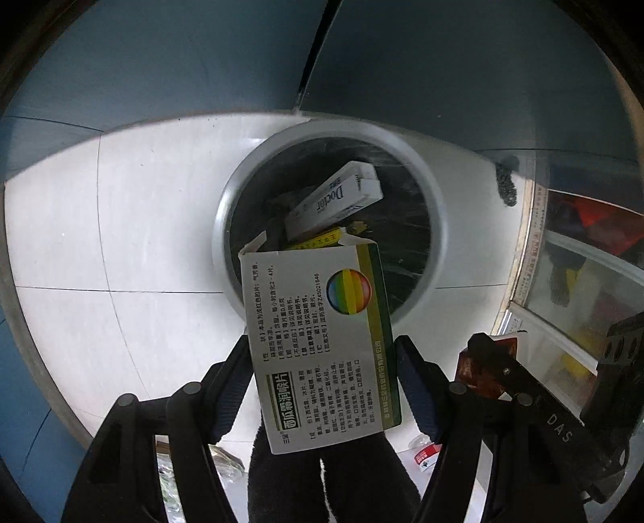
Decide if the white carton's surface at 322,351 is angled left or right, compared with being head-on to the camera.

Right.

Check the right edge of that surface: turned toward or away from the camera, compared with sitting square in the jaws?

Away.

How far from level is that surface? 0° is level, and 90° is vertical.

33°.

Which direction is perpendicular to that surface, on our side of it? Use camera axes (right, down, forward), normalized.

x=0.19, y=-0.26, z=-0.95

